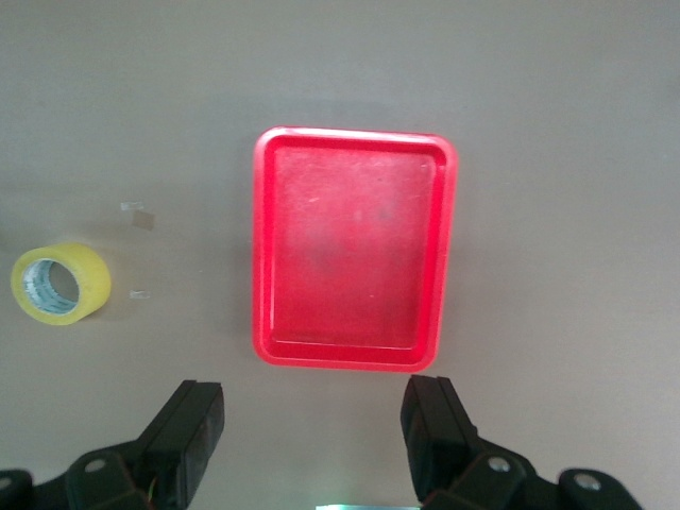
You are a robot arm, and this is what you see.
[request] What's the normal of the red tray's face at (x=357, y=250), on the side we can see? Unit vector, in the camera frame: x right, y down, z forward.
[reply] (-0.03, 0.21, -0.98)
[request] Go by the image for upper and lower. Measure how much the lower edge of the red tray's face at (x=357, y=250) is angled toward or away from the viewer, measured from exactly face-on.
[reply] away by 11 degrees
